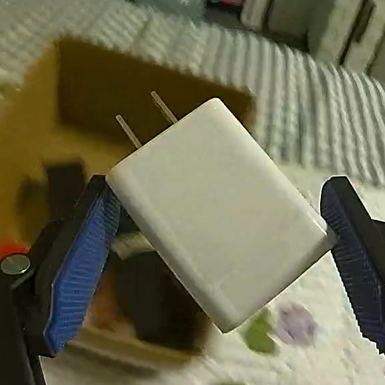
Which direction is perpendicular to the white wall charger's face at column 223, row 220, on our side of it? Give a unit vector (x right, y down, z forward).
(0.02, -0.11, -0.99)

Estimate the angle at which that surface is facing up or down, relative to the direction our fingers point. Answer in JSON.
{"direction": "up", "degrees": 38}

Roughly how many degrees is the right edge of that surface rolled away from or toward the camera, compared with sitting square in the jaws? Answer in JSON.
{"direction": "away", "degrees": 4}

